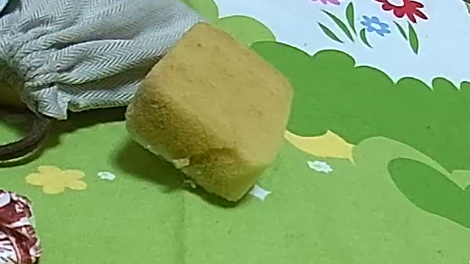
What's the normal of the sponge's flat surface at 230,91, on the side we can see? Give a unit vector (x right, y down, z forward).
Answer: (0.56, -0.54, -0.63)
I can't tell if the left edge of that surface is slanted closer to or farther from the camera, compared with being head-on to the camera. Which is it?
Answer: Closer.
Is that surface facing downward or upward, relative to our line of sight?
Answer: Up.
